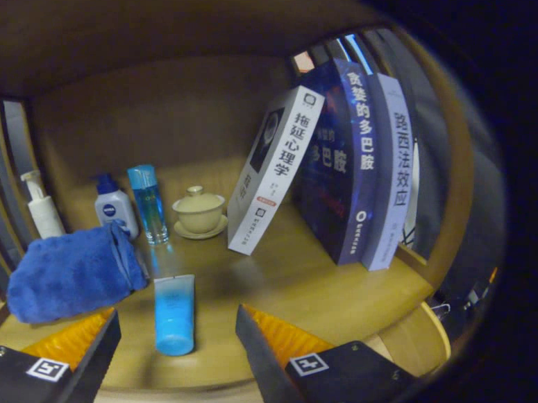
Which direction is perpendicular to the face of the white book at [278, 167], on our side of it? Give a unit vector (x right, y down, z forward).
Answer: [0.12, 0.33, -0.94]
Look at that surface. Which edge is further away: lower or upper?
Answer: lower
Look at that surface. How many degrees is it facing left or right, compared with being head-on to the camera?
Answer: 10 degrees right
